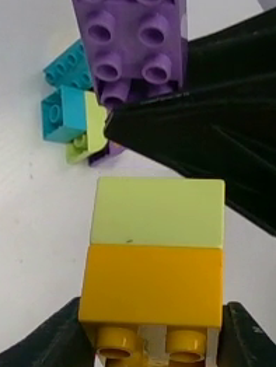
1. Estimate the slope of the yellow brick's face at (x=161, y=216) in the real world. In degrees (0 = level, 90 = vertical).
45 deg.
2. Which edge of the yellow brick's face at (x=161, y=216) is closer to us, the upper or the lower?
The lower edge.
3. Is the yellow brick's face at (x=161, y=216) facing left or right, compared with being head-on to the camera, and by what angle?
4 deg left.
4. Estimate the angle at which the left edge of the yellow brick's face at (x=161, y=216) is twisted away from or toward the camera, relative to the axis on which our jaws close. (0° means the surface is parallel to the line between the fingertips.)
2 deg away from the camera.
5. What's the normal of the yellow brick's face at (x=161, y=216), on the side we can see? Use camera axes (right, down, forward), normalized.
(-0.09, -0.55, -0.83)
